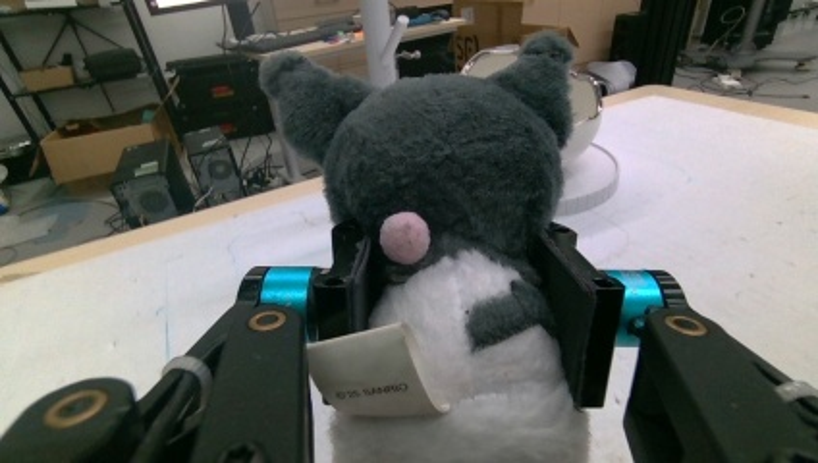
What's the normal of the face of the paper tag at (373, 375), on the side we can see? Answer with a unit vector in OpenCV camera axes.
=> x=-0.20, y=0.37, z=-0.91
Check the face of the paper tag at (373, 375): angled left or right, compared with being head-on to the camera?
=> Left
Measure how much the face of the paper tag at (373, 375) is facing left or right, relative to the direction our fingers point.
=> 12 degrees left
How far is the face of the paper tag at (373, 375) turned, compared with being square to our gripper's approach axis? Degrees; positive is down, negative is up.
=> 4
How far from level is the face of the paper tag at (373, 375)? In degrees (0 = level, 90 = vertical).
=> 79 degrees
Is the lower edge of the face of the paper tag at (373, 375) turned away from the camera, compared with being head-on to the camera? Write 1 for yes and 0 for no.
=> 1
